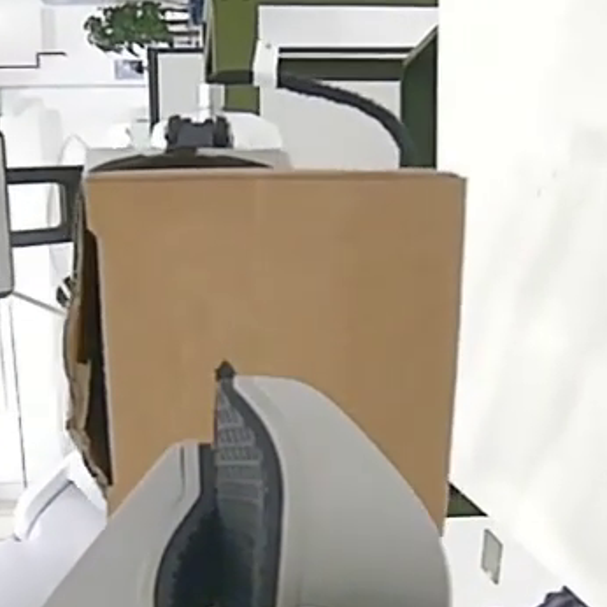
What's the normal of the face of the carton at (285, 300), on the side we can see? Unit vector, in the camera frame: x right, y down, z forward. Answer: (-0.04, 0.14, -0.99)
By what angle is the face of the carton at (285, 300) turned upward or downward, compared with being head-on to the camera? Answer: Down by 8 degrees
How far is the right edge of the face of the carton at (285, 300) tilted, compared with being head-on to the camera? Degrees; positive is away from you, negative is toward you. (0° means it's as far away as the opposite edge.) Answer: -3
